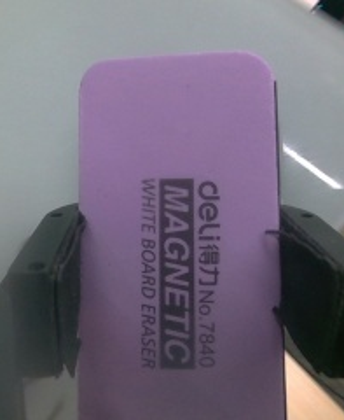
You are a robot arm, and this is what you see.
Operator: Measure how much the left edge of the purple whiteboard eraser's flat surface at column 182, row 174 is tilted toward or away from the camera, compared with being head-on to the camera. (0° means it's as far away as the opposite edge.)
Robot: 1 degree away from the camera.
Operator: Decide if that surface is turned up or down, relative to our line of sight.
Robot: Up.
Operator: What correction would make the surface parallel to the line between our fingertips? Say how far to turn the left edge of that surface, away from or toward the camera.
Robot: Turn it 7 degrees toward the camera.
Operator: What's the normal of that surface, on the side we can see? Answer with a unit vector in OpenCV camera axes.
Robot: [-0.04, -0.12, -0.99]
